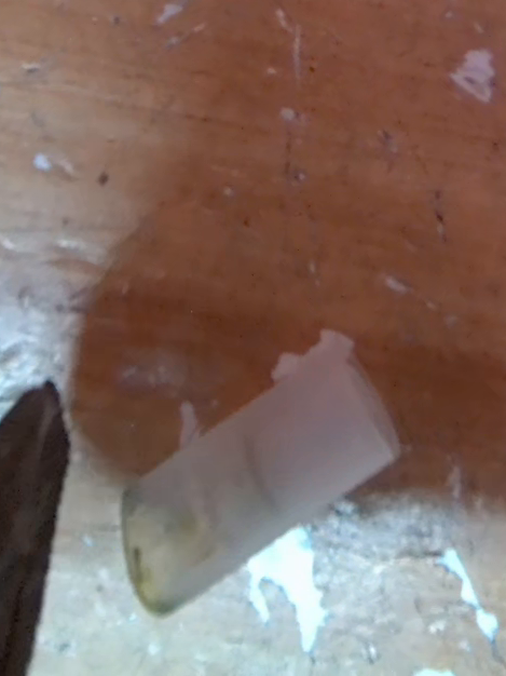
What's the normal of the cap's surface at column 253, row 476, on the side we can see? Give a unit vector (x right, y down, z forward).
(-0.04, 0.44, -0.90)
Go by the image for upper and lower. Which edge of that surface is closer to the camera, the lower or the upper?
upper
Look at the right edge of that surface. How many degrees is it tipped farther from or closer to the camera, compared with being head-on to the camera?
closer by 2°
